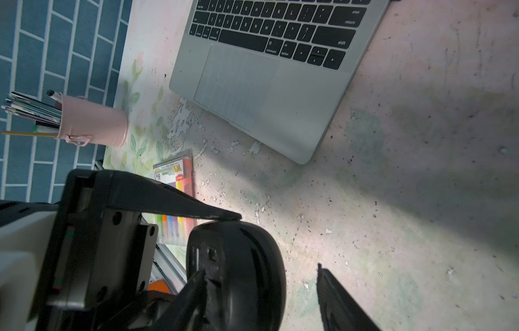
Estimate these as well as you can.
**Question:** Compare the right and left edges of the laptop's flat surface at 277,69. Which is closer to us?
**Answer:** the right edge

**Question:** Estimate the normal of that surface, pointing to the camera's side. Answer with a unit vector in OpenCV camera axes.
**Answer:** (-0.53, -0.05, -0.84)

